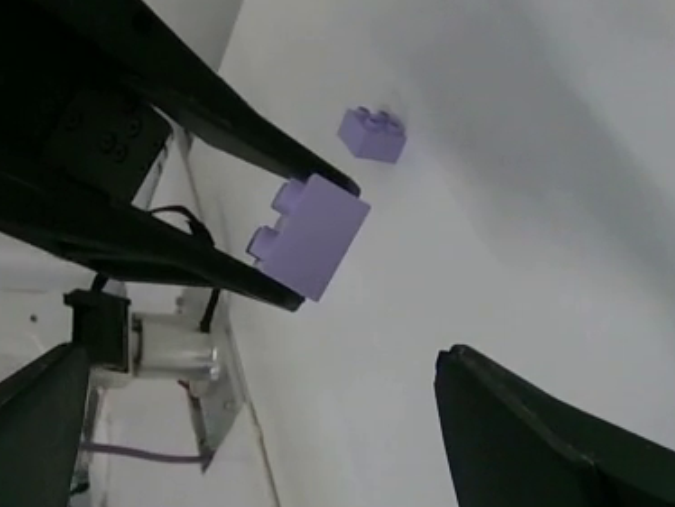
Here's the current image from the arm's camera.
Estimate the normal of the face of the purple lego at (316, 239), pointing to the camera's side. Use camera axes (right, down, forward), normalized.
x=0.20, y=0.05, z=-0.98
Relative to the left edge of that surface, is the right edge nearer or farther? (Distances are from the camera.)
Farther
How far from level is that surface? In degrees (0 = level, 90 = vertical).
72 degrees
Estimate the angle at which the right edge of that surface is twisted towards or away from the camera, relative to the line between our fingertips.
6 degrees away from the camera
